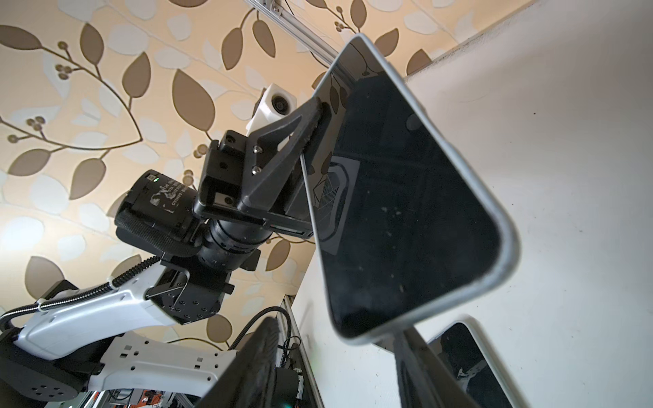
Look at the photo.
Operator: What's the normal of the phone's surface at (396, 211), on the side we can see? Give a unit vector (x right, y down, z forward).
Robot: (-0.78, -0.27, -0.57)
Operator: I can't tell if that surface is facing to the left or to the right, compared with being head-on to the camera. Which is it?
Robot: left
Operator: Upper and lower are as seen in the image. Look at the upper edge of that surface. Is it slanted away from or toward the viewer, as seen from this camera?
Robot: away
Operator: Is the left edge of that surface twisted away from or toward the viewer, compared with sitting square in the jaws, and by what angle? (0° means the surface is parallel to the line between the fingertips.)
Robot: 50° away
